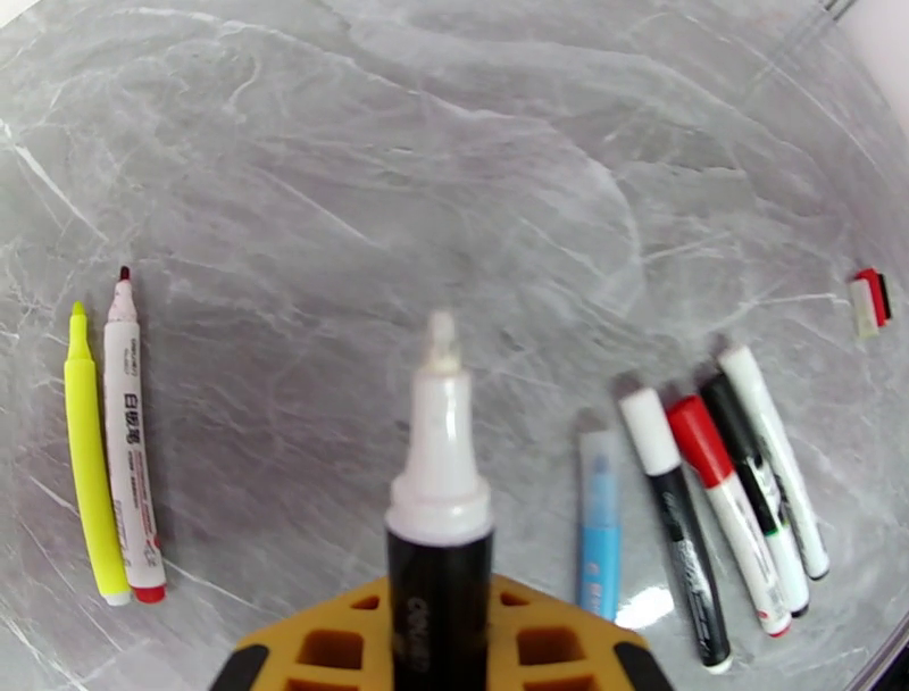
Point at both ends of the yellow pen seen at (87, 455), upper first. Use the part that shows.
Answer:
(80, 301) and (119, 605)
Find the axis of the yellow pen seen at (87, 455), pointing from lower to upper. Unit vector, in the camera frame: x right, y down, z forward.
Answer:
x=-0.20, y=-0.96, z=0.19
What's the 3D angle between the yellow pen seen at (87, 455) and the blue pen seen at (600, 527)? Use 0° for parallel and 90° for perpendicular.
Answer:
9°
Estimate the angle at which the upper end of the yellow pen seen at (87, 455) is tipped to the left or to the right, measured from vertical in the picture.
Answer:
7° left
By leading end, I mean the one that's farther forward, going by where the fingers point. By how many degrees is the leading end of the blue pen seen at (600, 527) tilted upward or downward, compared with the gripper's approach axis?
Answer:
52° up
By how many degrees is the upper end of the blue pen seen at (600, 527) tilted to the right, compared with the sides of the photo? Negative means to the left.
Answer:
0
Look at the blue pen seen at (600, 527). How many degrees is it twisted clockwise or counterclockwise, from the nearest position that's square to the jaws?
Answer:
3° CCW
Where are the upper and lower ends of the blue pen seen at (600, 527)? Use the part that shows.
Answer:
(597, 431) and (598, 621)
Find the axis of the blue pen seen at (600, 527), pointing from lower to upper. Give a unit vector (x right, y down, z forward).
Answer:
x=-0.04, y=-0.98, z=0.21
